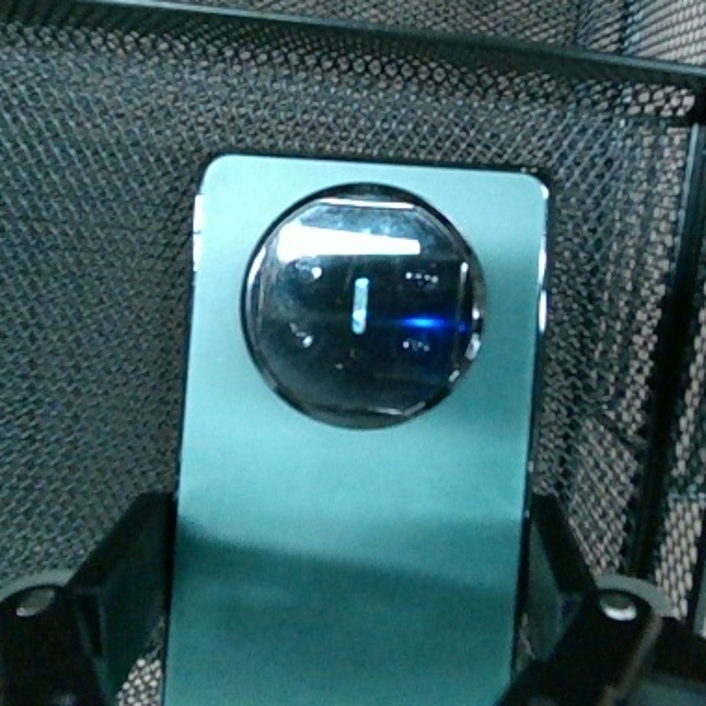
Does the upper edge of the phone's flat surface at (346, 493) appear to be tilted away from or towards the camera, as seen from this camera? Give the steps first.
Normal (right, down, forward): [-0.08, 0.15, -0.98]
Result: towards
